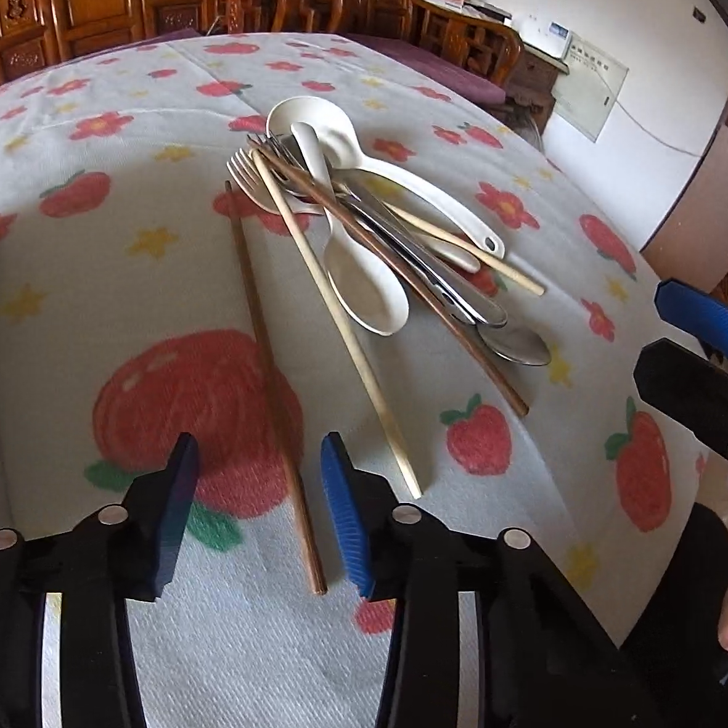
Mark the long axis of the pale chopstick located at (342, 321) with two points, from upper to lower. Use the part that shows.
(251, 152) and (418, 498)
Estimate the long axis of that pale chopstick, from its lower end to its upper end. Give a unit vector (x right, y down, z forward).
x=-0.41, y=-0.88, z=0.25
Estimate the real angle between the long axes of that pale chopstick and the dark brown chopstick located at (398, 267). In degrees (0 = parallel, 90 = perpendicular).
17°
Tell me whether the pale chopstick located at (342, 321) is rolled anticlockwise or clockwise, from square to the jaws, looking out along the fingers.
anticlockwise
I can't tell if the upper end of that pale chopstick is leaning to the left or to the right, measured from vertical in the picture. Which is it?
left
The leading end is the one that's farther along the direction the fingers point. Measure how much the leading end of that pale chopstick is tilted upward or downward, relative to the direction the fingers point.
up by 50°
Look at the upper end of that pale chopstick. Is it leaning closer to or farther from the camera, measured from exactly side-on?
farther
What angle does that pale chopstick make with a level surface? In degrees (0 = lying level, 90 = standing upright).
6°
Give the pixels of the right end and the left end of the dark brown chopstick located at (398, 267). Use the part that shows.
(526, 414) and (249, 140)
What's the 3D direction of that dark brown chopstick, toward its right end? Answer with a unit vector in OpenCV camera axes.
x=0.65, y=0.75, z=-0.13
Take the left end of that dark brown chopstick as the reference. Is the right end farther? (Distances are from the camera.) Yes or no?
no
